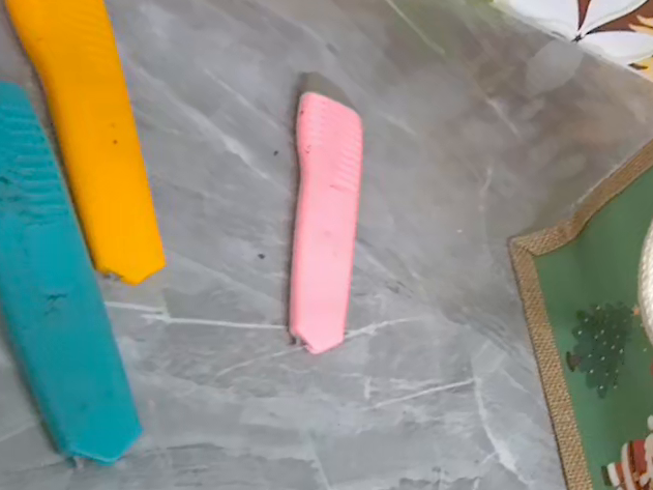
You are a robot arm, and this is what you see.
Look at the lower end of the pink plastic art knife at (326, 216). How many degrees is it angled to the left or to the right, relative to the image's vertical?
4° left

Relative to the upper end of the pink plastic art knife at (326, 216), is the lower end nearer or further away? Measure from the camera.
nearer

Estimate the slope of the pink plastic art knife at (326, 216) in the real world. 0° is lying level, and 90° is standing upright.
4°

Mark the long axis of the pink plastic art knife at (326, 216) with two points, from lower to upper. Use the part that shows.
(317, 352) and (336, 78)

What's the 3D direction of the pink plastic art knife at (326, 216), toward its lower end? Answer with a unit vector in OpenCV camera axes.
[-0.06, 0.82, -0.56]

